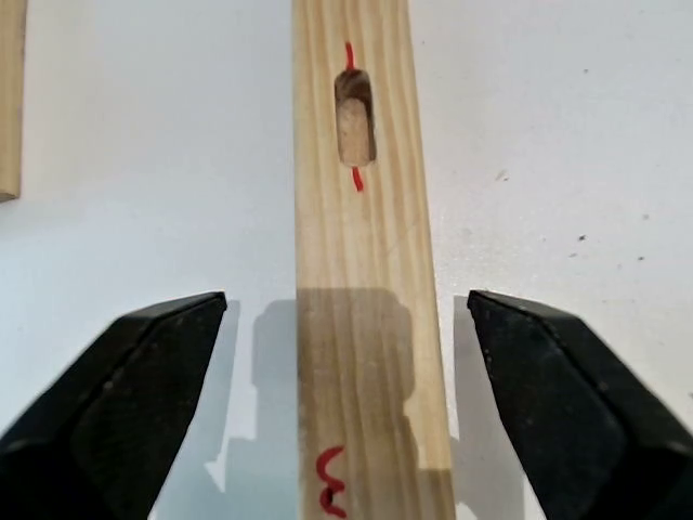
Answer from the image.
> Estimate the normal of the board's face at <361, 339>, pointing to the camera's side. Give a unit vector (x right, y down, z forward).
[0.01, -0.24, -0.97]
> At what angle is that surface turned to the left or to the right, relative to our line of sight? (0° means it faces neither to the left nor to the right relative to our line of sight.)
3° right.
